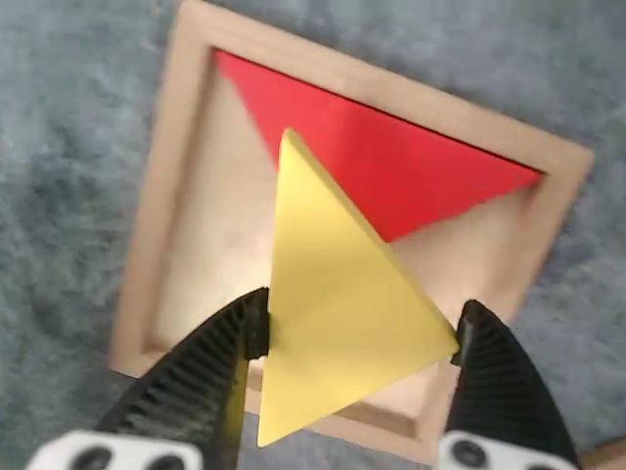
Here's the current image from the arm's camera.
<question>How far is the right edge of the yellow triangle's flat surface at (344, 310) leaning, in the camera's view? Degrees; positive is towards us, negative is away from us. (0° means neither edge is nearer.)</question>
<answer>4</answer>
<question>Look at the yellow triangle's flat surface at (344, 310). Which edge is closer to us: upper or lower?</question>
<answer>The upper edge.</answer>
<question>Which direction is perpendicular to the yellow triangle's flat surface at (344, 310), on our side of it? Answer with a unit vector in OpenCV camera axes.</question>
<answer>x=-0.12, y=0.41, z=-0.90</answer>
